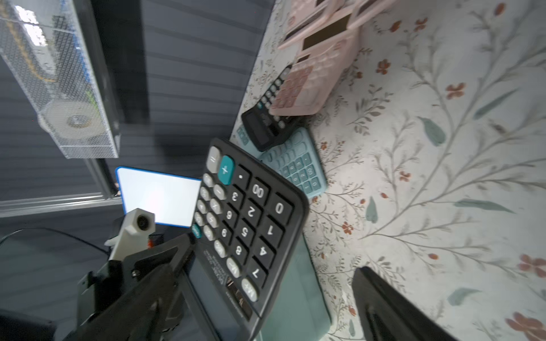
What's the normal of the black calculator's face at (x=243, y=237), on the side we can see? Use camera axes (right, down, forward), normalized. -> x=-0.62, y=0.02, z=-0.78
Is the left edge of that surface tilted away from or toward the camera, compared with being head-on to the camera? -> Away from the camera.
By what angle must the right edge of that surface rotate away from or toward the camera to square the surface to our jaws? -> Turn it 41 deg away from the camera.
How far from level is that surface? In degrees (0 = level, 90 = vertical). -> 21 deg.
